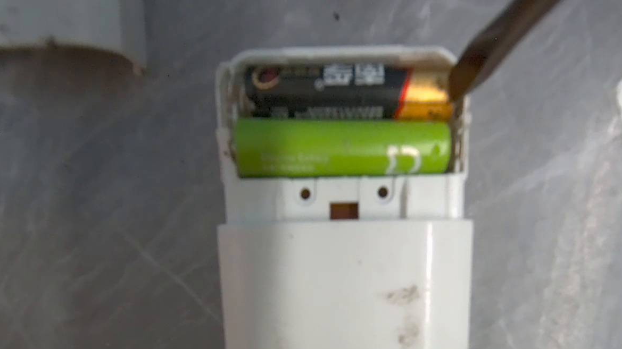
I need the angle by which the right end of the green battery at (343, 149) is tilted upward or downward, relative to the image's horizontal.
1° upward
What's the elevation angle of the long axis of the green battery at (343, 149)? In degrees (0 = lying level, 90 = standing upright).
8°
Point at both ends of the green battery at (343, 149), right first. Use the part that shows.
(452, 148) and (233, 150)
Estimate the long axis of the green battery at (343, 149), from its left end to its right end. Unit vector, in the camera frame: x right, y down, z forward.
x=1.00, y=-0.03, z=-0.08
